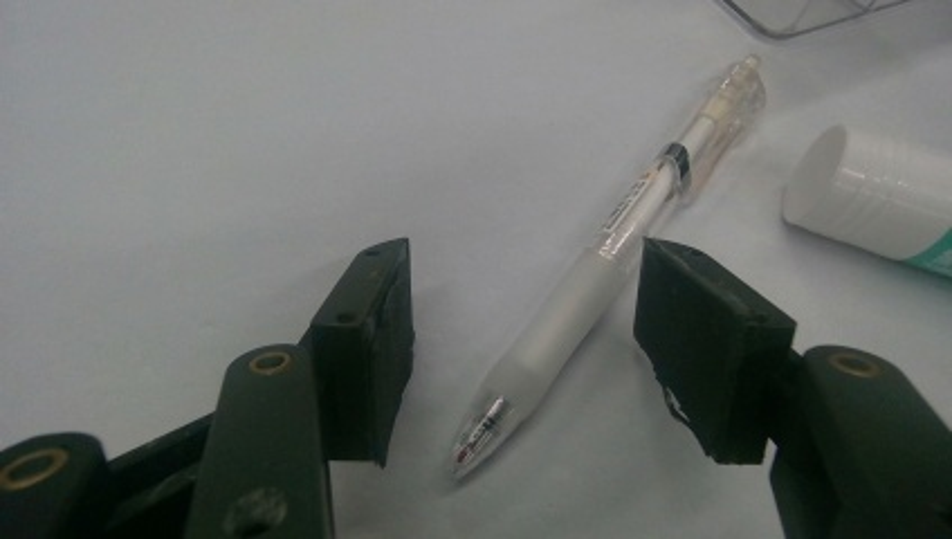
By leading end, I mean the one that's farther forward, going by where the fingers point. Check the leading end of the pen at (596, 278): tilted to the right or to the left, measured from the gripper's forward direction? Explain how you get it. Ends: upper (762, 61); lower (448, 469)
Axis, lower to upper (right, down, forward): (0.62, -0.66, 0.43)
Fingers: (0.00, -0.30, 0.95)
Result: To the right
